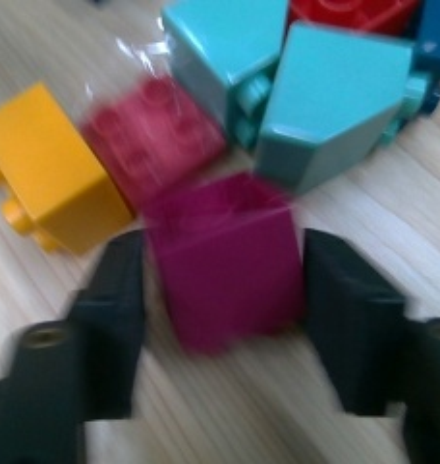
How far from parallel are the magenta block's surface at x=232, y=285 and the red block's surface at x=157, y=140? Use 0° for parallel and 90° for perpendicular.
28°
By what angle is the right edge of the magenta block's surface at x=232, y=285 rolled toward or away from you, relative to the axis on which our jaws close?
away by 9°
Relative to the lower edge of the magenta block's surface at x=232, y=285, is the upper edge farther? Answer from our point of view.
nope
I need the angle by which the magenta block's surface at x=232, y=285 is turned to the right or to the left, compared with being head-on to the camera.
right by 17°
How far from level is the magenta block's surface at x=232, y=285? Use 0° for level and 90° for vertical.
35°
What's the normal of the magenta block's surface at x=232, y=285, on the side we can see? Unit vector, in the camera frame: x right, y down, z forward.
[0.24, 0.25, -0.94]
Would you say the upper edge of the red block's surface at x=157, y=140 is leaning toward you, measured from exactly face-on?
nope
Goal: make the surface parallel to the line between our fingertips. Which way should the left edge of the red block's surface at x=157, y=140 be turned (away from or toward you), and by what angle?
turn it toward me by 1°
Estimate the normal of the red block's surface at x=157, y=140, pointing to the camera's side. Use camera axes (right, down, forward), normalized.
[0.07, -0.19, -0.98]
